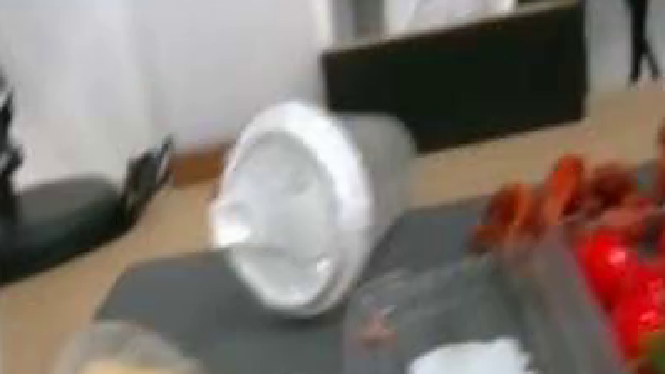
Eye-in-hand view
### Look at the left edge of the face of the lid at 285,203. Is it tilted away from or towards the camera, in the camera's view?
away

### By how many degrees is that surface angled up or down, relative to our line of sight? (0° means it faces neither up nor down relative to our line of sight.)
down by 6 degrees

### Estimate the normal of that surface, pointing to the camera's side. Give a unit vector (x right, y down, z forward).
[-0.43, 0.07, -0.90]

